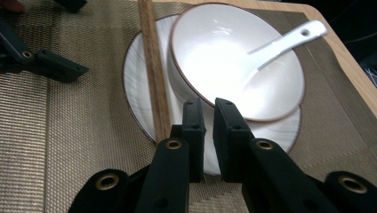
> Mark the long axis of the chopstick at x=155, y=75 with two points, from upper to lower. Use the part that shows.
x=145, y=0 and x=164, y=141
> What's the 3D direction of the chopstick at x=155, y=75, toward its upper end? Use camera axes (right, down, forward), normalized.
[-0.18, -0.91, 0.37]
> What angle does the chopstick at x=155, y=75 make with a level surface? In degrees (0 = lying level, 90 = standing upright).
2°.
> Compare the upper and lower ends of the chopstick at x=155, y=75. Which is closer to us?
Lower.
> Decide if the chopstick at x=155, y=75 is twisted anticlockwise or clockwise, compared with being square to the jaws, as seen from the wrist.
Anticlockwise.
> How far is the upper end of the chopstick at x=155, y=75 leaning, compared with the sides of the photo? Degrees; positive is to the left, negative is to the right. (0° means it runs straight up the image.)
8
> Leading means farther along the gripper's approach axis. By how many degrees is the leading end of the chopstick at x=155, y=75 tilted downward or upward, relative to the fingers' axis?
50° up.
